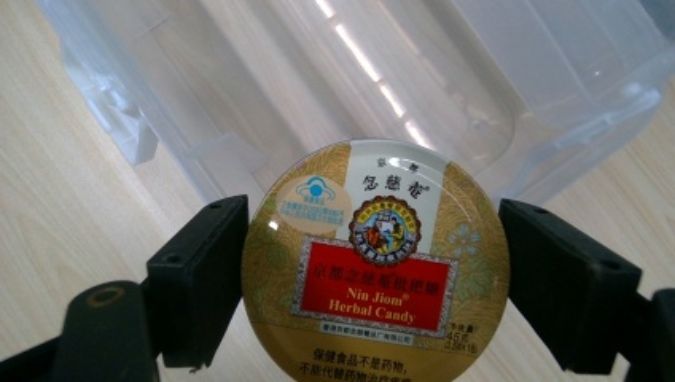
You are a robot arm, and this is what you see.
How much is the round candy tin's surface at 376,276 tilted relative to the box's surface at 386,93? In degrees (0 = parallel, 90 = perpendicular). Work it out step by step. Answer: Normal (right, down, forward): [-0.01, 0.03, -1.00]
Other normal: [0.03, -0.01, -1.00]
Result: 3°
